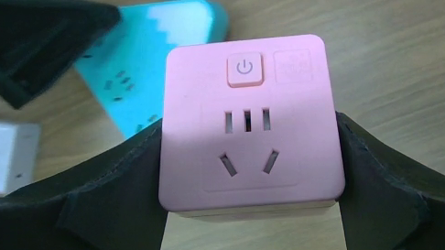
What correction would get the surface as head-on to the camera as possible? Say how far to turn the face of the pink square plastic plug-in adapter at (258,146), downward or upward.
Turn it downward by 8°.

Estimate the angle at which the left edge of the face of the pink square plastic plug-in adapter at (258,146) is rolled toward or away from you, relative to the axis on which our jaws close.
Away from me by 1°.

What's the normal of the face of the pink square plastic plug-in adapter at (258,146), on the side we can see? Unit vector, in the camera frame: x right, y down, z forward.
x=-0.16, y=-0.20, z=-0.97

